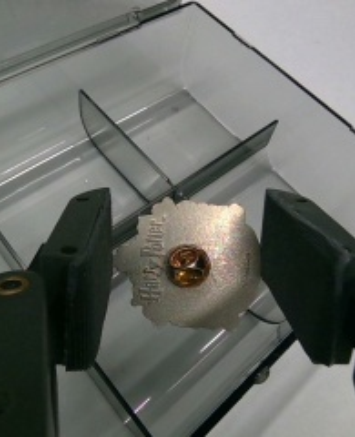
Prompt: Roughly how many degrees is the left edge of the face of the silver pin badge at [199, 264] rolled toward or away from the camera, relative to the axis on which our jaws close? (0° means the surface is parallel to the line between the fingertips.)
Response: 0 degrees

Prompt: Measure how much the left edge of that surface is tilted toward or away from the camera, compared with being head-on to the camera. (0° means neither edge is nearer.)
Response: toward by 6 degrees

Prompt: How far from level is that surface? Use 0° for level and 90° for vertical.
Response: 31 degrees

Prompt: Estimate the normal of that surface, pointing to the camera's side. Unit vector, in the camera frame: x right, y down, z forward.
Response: (0.04, 0.00, -1.00)

